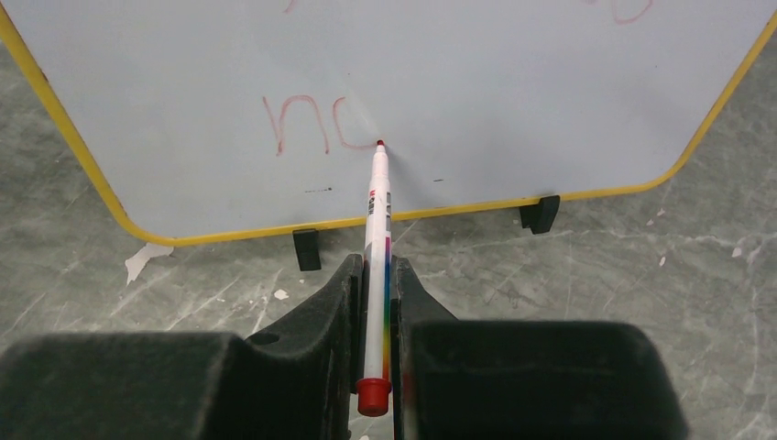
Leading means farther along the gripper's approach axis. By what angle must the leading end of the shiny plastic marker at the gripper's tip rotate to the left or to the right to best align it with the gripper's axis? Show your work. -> Ends: upper (x=380, y=140); lower (x=375, y=416)
Axis, lower to upper (right, down, forward): x=0.00, y=-0.65, z=0.76
Fingers: x=0.02, y=-0.77, z=0.64
Result: Turn it 1° right
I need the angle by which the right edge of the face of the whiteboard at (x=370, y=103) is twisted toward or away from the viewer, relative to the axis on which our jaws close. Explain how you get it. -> Normal (right, down, forward): x=0.17, y=0.68, z=-0.71
Line between the fingertips: x=1.00, y=0.00, z=-0.02
Result: 11° away
